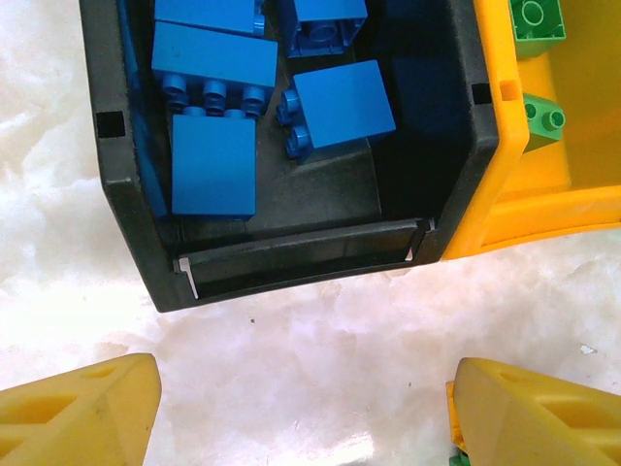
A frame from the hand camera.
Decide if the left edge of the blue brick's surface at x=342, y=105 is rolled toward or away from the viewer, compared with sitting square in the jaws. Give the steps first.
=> Normal (right, down, forward): [0.22, -0.06, -0.97]
Line between the fingertips: [1.00, 0.01, 0.01]
Result: Toward
